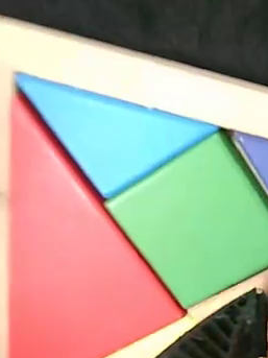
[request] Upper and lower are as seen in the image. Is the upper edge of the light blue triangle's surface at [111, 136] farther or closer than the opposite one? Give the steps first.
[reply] Normal (right, down, forward): x=-0.37, y=0.25, z=-0.90
Result: closer
